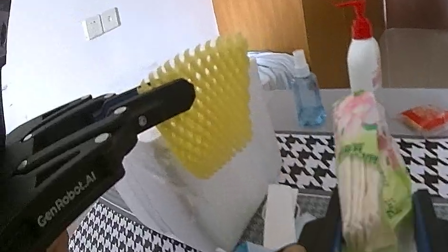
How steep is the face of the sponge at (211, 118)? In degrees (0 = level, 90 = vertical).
77°
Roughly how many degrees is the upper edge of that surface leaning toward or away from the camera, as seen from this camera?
toward the camera by 30°
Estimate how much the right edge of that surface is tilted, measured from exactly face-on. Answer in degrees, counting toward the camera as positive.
-28
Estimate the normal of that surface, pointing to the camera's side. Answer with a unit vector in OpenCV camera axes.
(0.46, 0.47, -0.75)
